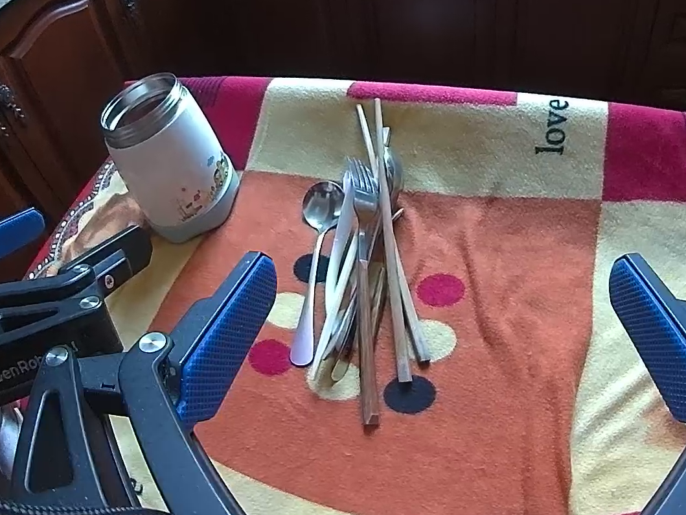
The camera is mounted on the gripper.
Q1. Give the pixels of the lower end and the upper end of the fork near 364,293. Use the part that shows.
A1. 369,425 and 366,158

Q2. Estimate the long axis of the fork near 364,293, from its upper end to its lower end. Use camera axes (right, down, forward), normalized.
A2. (-0.03, 0.94, -0.35)

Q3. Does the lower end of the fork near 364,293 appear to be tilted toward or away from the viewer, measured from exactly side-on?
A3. Toward the viewer

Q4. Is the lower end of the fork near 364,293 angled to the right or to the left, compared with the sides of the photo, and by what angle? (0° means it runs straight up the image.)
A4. To the right by 1 degree

